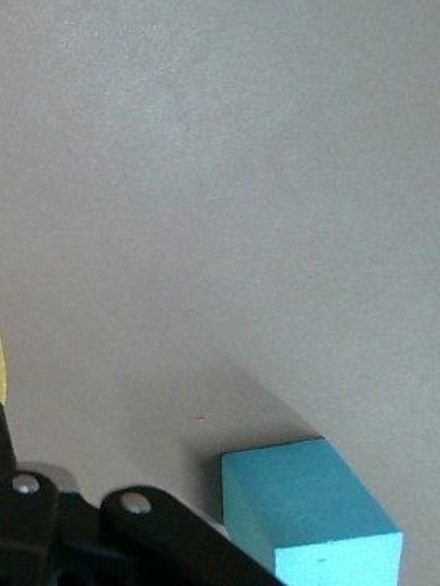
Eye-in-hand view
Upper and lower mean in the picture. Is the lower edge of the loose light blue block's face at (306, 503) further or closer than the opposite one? closer
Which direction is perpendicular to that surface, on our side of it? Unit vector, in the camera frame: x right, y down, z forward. x=0.00, y=-0.82, z=-0.57
